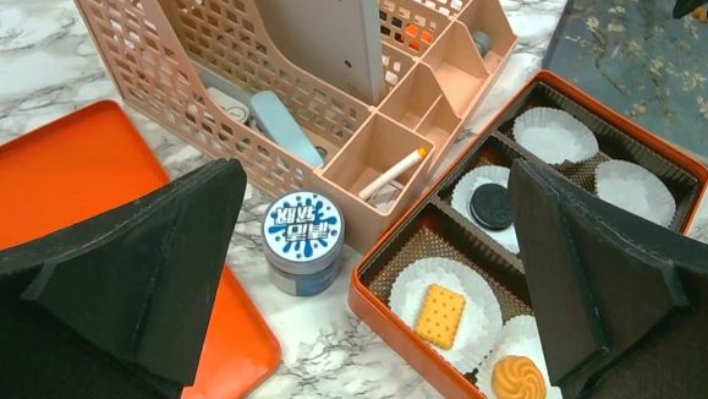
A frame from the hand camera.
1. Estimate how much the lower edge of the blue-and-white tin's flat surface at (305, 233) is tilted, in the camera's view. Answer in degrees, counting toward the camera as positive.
25
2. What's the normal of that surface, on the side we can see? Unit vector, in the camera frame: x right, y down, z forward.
x=-0.01, y=-0.47, z=-0.88
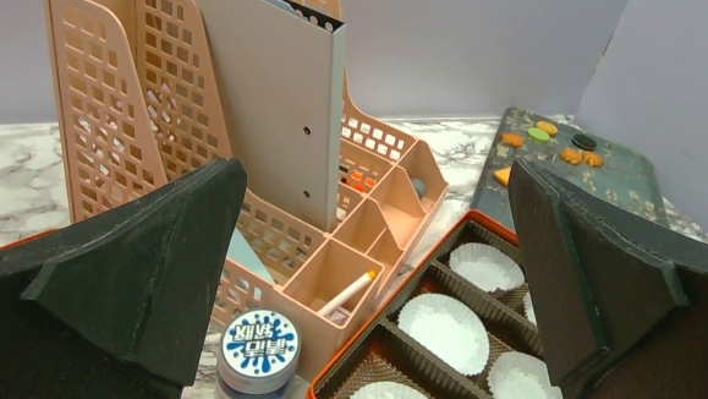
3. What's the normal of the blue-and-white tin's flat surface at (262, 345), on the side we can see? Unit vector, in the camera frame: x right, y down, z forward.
x=0.16, y=-0.73, z=-0.66
